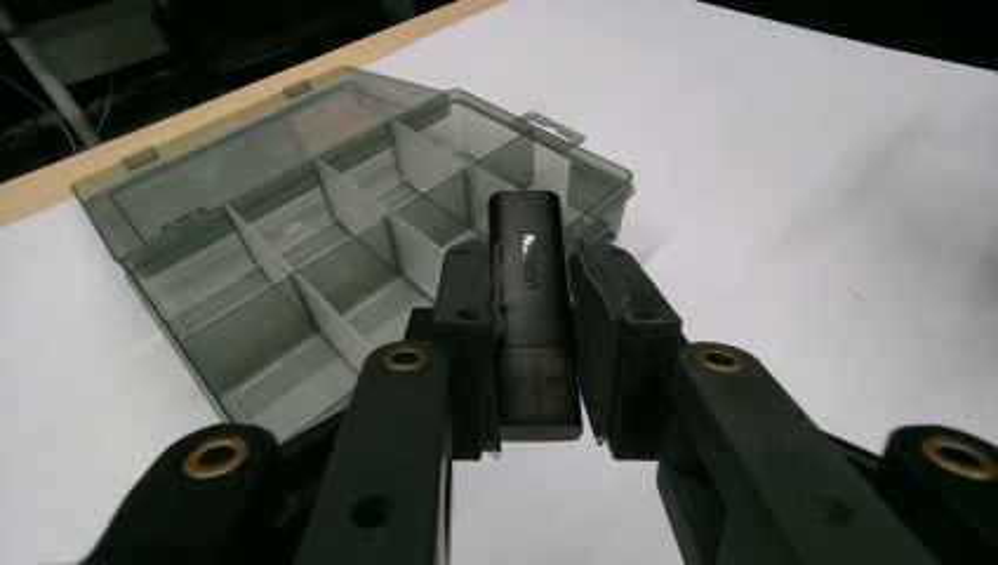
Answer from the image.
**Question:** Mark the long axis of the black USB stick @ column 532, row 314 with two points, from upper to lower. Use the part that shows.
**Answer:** column 522, row 191 and column 541, row 441

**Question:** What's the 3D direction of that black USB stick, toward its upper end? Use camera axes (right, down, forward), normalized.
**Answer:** [-0.04, -0.90, 0.44]

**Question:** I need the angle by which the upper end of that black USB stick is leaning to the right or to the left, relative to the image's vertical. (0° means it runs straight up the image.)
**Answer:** 4 degrees left

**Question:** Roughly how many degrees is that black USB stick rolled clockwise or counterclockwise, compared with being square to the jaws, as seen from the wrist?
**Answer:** 3 degrees CCW

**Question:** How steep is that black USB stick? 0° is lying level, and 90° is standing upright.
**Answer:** 16 degrees

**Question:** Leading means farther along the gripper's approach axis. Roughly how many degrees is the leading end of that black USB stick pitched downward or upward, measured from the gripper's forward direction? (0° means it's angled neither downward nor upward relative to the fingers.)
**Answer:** 47 degrees up

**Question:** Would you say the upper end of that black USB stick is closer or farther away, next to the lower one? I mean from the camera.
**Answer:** farther away

